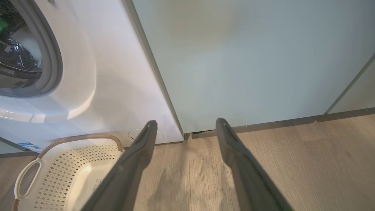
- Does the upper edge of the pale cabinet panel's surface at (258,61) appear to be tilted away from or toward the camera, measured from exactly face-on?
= Toward.
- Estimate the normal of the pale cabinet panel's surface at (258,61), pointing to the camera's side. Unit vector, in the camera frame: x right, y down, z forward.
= x=0.06, y=0.77, z=-0.63
